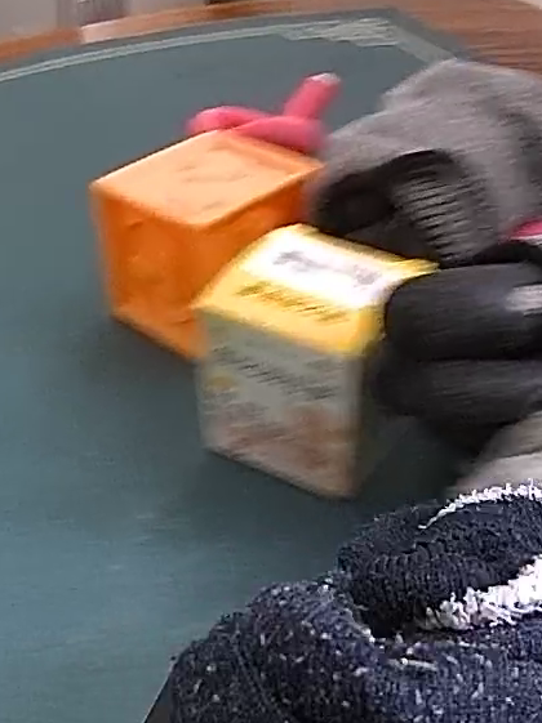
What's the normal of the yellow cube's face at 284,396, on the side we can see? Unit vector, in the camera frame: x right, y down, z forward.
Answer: x=-0.54, y=0.53, z=-0.66
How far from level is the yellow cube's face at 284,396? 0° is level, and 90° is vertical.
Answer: 89°.
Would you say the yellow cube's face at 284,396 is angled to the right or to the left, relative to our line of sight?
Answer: To the left.
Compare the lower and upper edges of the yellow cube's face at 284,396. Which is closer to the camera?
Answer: The upper edge.
